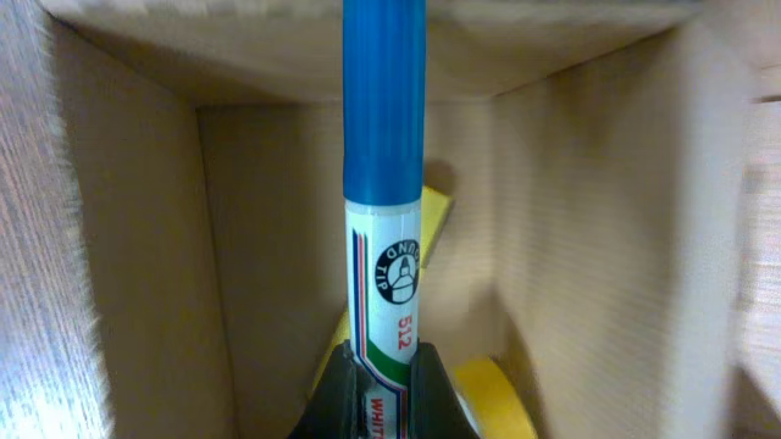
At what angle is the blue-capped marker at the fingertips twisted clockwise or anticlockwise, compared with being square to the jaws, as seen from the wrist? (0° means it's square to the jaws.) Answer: 0 deg.
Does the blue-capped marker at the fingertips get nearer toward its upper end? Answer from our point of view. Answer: Yes.
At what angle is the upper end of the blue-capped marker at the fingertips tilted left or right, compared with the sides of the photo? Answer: 0 deg.
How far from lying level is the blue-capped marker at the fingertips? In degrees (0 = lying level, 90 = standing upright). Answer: 6 deg.
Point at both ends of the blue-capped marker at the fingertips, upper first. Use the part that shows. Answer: (x=386, y=0) and (x=383, y=438)
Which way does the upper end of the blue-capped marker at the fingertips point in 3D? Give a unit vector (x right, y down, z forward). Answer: [0.01, -0.97, -0.23]
